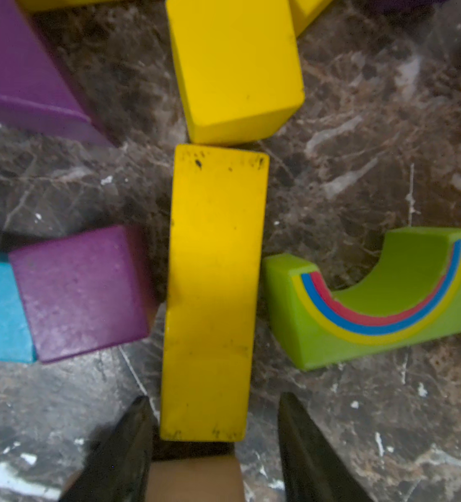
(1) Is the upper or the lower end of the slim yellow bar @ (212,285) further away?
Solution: the lower end
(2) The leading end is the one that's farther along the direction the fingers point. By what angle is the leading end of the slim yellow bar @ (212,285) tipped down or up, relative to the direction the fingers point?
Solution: 70° up
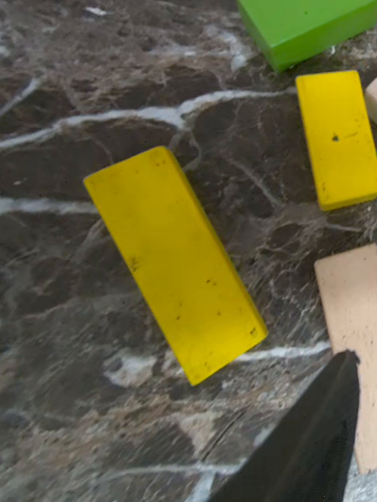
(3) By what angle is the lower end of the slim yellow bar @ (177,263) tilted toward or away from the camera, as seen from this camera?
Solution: 8° toward the camera
